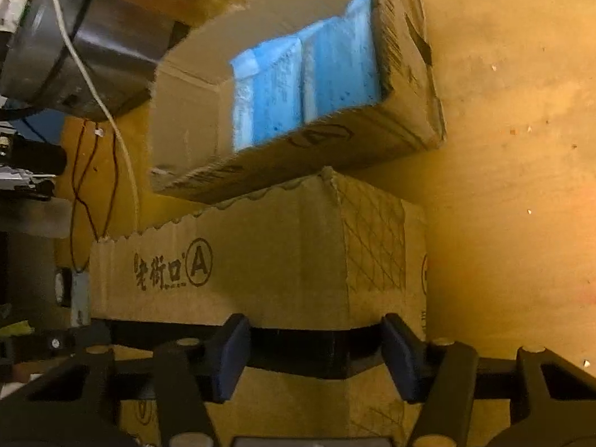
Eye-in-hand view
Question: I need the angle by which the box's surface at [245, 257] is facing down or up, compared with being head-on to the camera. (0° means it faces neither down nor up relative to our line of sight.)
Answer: 5 degrees up

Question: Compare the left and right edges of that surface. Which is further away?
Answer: the left edge

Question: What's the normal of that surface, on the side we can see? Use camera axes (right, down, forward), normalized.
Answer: [-0.65, -0.11, -0.75]

